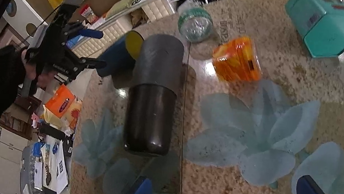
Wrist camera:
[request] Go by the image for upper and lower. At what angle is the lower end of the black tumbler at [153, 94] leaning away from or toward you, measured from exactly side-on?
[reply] 23° toward me.
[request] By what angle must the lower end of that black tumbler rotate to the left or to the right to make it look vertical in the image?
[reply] Turn it 9° to the right.
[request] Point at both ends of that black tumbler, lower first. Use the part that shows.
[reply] [146, 155] and [166, 34]
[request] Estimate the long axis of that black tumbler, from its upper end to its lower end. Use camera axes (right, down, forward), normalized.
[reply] [-0.11, 0.93, -0.34]
